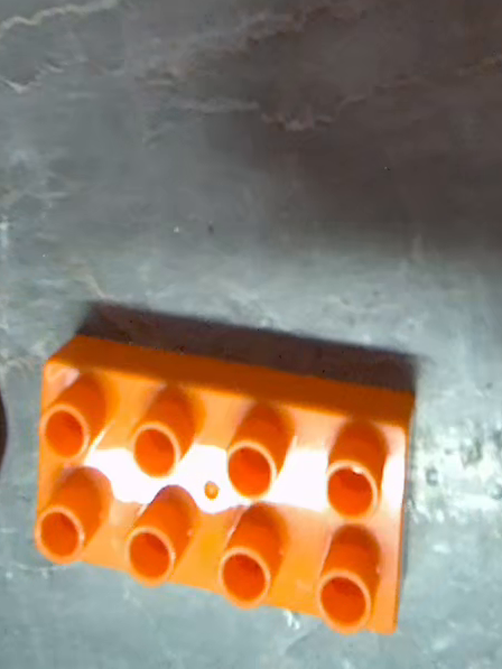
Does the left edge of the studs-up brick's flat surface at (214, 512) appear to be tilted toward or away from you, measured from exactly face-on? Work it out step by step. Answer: Normal (right, down, forward): (-0.32, 0.38, -0.87)
Result: away
